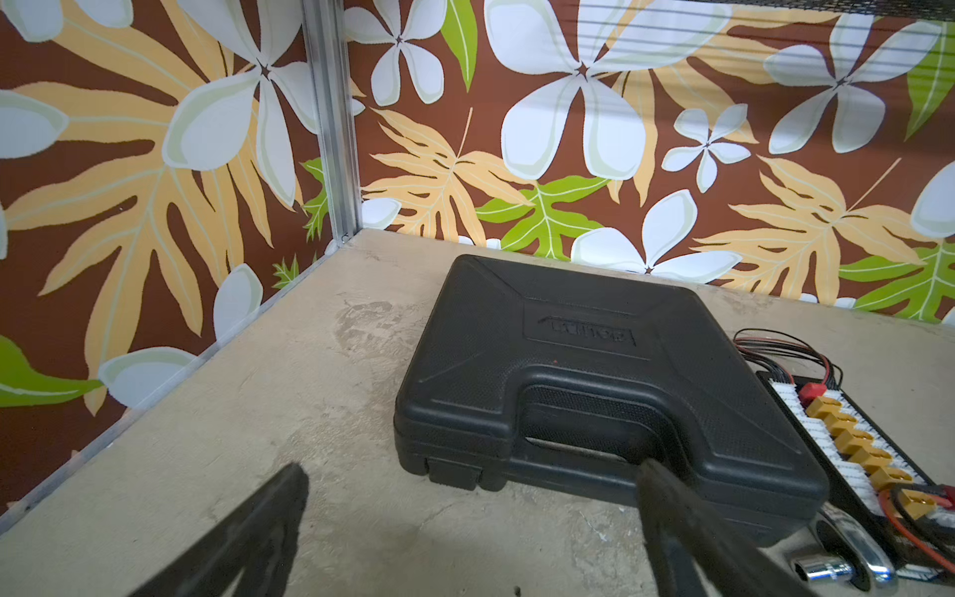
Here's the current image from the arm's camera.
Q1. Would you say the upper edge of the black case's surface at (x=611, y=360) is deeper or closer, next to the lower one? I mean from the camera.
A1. deeper

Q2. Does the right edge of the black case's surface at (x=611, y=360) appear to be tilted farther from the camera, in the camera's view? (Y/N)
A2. Y

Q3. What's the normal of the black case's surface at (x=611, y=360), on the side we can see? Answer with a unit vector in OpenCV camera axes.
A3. x=0.08, y=-0.82, z=-0.57

